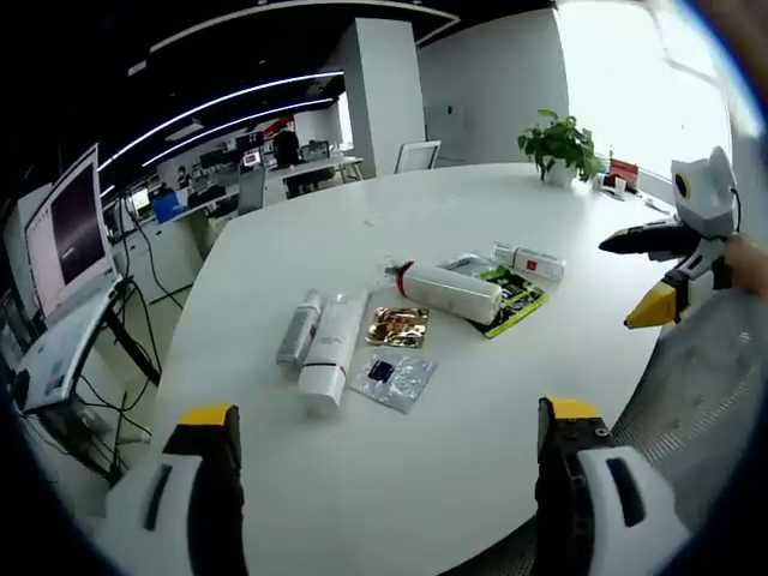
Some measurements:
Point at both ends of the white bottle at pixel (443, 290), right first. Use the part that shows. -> (499, 309) and (387, 272)
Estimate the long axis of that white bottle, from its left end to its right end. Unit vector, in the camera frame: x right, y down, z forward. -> [0.78, 0.29, -0.55]
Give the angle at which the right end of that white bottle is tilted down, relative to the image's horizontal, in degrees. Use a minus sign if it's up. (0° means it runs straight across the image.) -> 18
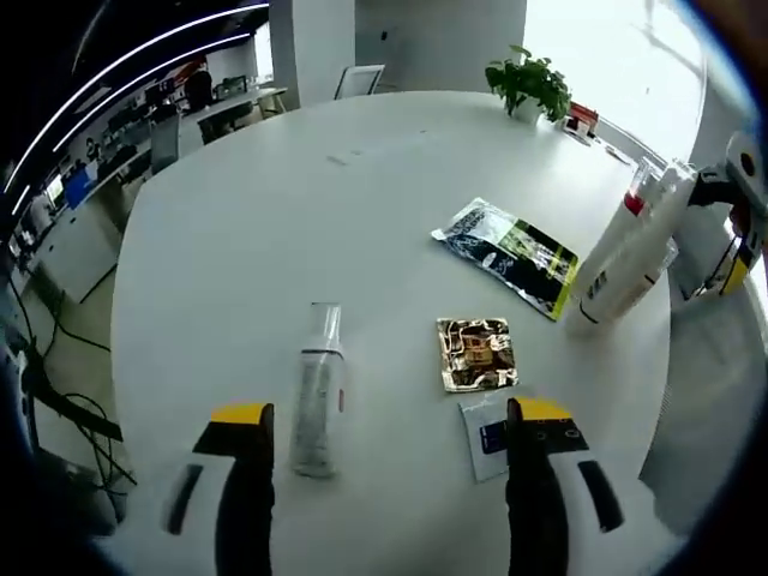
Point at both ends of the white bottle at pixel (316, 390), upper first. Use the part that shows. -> (330, 302) and (308, 478)
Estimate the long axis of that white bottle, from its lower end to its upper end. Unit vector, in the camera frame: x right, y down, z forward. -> [0.02, -0.78, 0.62]
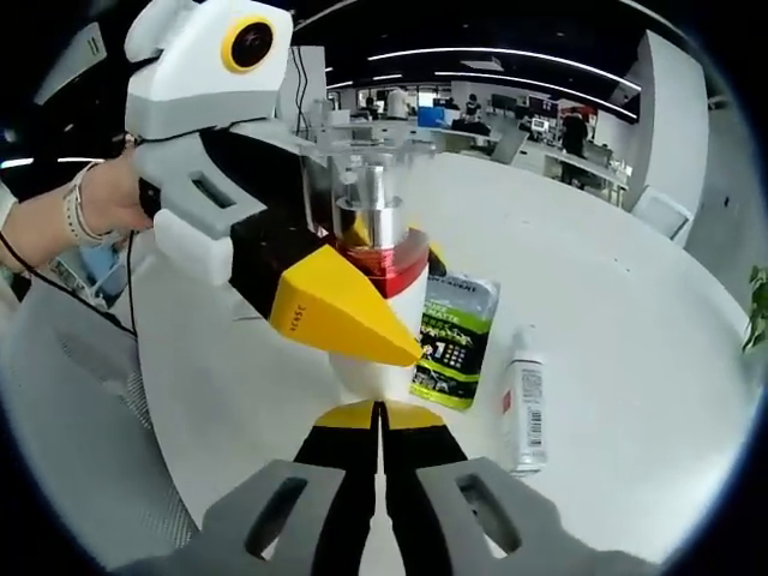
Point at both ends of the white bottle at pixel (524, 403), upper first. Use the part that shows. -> (521, 330) and (519, 475)
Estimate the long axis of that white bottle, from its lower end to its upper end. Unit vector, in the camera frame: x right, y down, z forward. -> [0.29, -0.63, 0.72]
